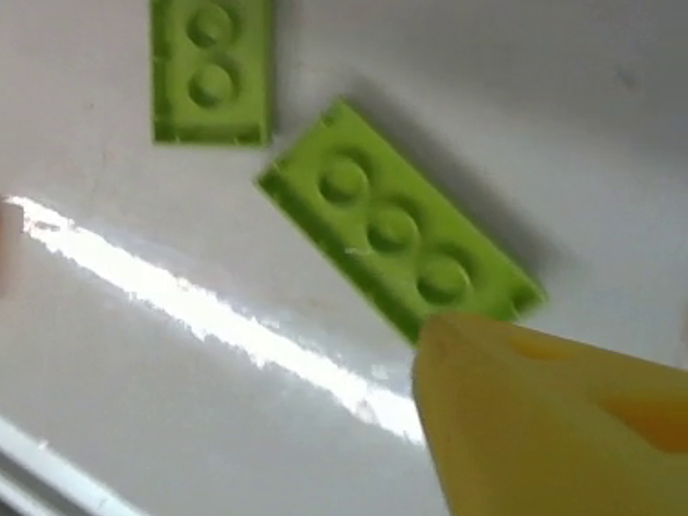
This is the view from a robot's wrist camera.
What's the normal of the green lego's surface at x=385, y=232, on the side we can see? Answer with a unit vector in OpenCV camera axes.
(-0.13, 0.25, -0.96)
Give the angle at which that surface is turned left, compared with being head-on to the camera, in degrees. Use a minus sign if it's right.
4
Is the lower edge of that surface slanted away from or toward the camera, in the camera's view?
away from the camera
